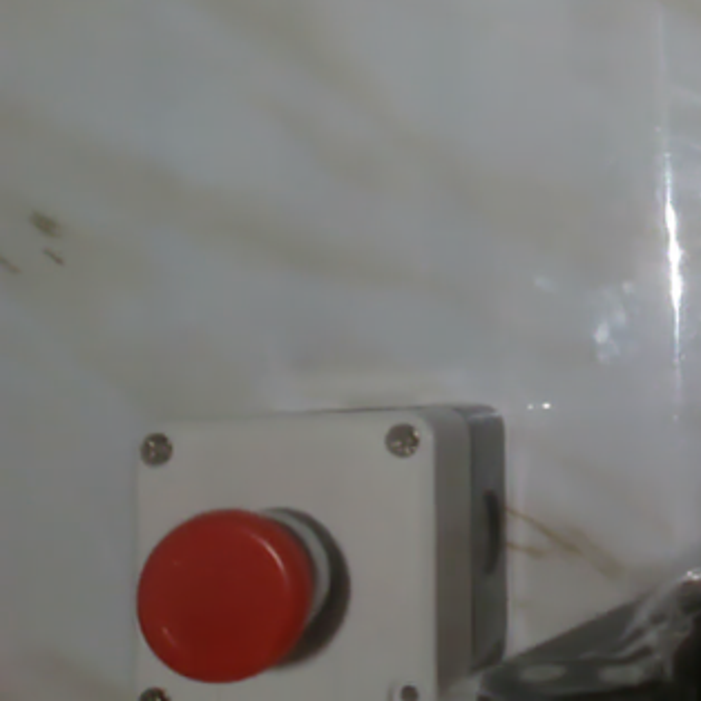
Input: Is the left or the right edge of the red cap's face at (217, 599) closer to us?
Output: right
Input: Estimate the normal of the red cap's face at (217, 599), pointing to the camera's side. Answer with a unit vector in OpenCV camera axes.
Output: x=-0.32, y=-0.04, z=-0.95
